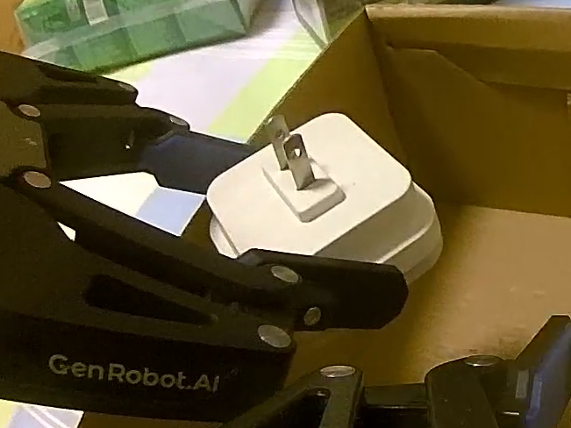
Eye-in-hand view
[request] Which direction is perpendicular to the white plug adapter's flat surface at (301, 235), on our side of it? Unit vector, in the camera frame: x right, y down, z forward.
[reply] (-0.32, -0.67, -0.67)
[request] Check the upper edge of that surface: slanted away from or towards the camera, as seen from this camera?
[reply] away from the camera
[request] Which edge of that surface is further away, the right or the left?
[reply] the left edge
